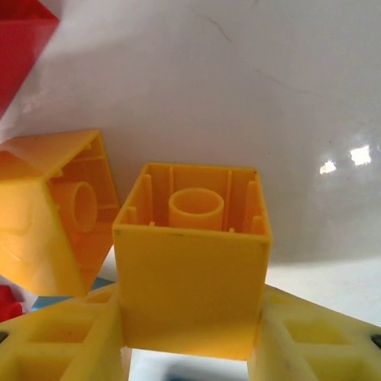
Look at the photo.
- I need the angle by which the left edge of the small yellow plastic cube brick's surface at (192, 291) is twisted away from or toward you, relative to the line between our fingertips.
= 4° away from me
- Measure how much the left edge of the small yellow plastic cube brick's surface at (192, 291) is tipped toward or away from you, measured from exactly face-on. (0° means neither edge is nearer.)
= 5° away from me
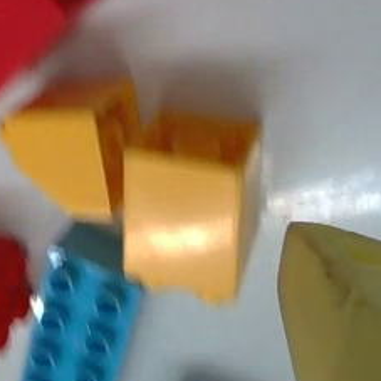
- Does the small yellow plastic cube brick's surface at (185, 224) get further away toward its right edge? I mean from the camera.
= no
